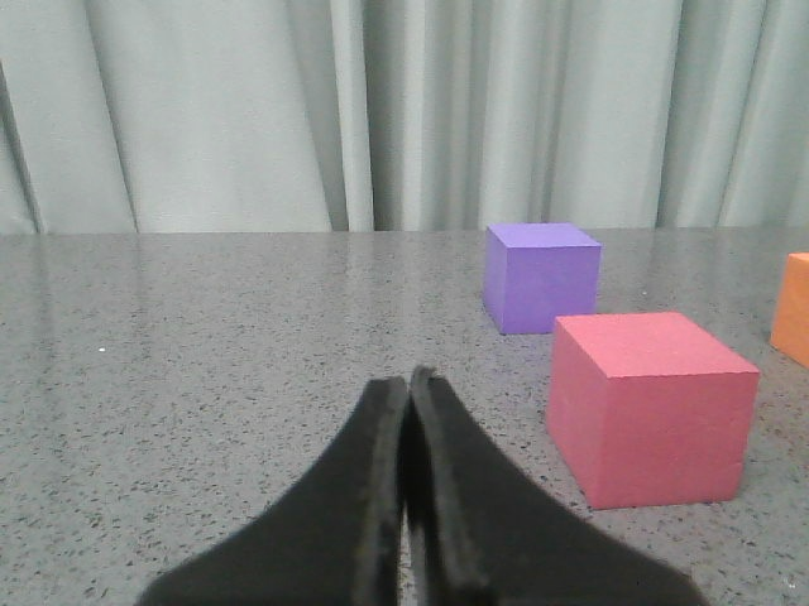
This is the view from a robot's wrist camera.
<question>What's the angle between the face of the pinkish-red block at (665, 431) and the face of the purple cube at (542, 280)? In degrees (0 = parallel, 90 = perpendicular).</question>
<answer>1 deg.</answer>
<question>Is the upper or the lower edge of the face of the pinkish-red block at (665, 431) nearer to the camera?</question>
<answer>The upper edge.</answer>
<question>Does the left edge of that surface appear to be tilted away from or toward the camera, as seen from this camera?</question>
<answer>Toward the camera.</answer>
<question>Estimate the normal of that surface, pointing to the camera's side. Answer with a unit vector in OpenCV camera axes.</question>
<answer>(0.08, 0.36, -0.93)</answer>
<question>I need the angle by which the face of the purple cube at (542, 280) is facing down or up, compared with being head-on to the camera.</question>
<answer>Down by 21 deg.</answer>
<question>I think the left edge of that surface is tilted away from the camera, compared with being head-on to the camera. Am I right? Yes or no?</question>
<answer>No.</answer>
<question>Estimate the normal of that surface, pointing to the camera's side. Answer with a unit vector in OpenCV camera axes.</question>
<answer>(0.07, 0.38, -0.92)</answer>
